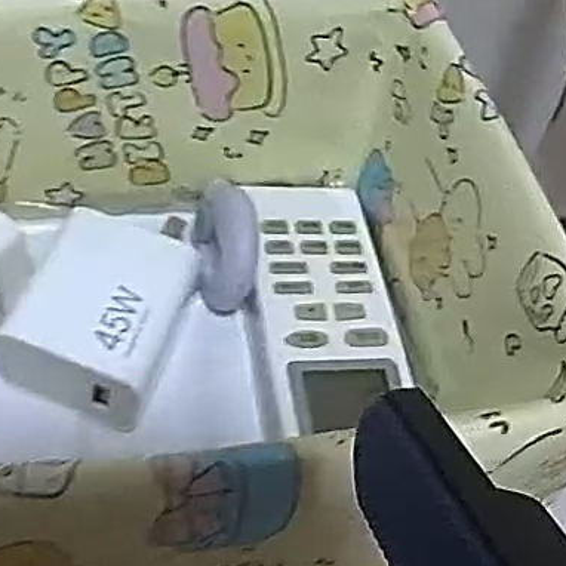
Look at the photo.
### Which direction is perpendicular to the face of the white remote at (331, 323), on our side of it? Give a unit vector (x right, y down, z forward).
[0.22, -0.61, -0.76]

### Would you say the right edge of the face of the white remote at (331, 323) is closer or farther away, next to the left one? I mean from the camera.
Farther away

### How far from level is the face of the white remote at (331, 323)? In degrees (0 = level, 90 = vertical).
4°

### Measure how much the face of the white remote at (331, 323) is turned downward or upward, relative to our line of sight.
37° upward

